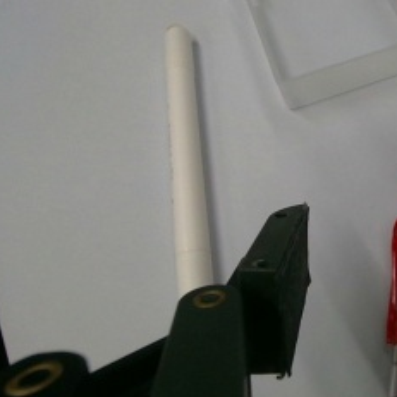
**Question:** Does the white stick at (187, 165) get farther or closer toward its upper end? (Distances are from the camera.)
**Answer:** Farther.

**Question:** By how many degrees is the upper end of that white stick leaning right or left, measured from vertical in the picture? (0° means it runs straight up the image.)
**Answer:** 4° left.

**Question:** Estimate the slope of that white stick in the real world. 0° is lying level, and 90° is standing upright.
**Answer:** 2°.

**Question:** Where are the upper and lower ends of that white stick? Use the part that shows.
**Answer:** (178, 27) and (196, 292)

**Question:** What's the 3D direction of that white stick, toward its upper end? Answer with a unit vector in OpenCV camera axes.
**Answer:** (-0.06, -0.89, 0.46)

